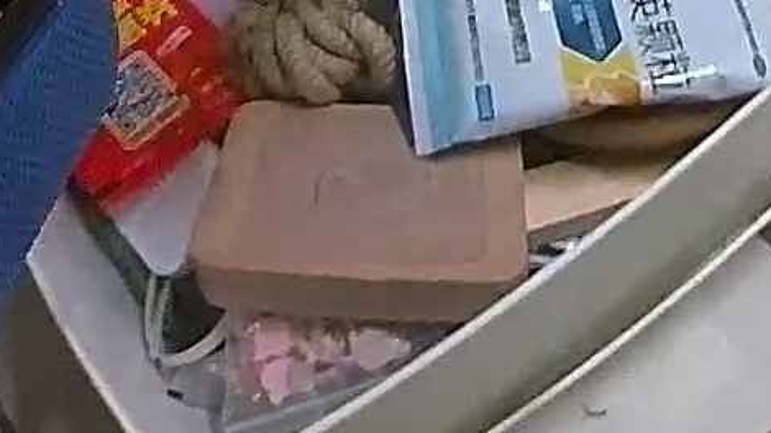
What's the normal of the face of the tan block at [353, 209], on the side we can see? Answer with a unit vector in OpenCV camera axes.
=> [-0.06, -0.71, -0.70]
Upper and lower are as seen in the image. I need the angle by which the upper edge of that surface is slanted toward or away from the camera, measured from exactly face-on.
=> away by 46 degrees
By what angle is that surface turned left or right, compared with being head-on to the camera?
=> left by 6 degrees
